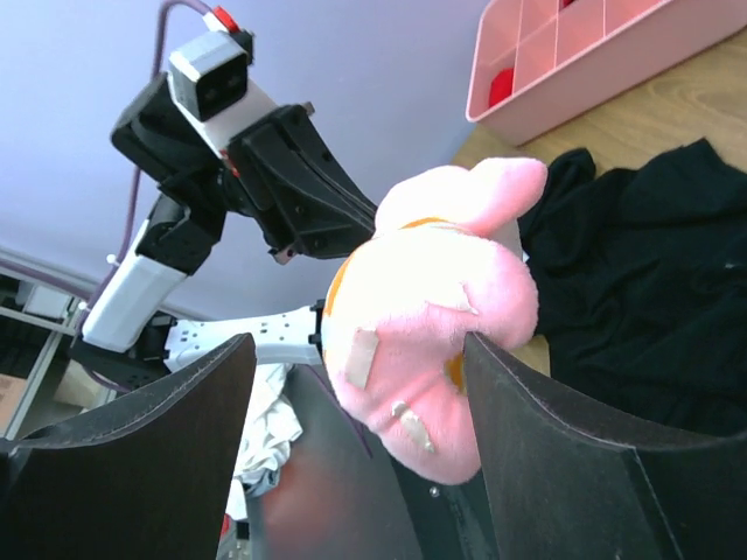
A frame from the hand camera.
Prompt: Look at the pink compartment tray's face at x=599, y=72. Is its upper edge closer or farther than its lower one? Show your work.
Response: Normal (right, down, forward): [-0.09, 0.94, -0.33]
Result: Closer

